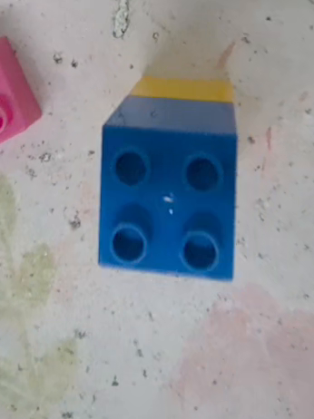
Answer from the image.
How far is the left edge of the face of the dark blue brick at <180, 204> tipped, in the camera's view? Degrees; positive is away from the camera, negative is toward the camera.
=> 4
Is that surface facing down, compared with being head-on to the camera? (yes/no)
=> yes
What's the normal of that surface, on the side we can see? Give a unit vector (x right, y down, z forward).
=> (-0.11, 0.30, -0.95)
